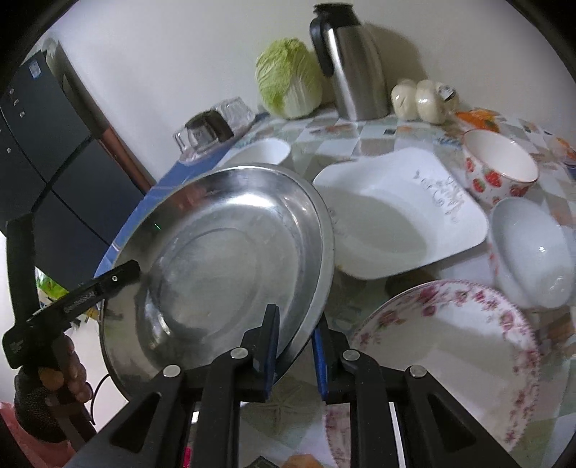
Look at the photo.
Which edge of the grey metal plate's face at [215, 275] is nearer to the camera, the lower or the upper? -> lower
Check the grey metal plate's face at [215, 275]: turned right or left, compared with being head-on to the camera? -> left
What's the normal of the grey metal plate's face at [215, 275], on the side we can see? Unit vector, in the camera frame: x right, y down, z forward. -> [-0.30, -0.55, -0.78]
